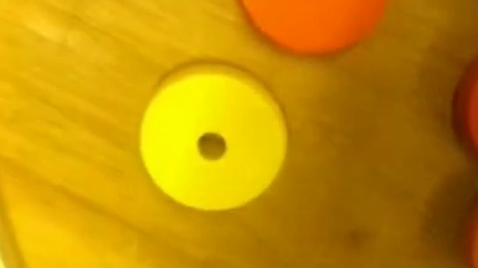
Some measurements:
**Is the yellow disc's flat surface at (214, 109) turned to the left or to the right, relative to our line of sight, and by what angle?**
to the left by 5°

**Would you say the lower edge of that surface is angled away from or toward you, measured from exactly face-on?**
away from me

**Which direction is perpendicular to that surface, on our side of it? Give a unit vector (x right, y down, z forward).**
x=-0.06, y=0.28, z=-0.96

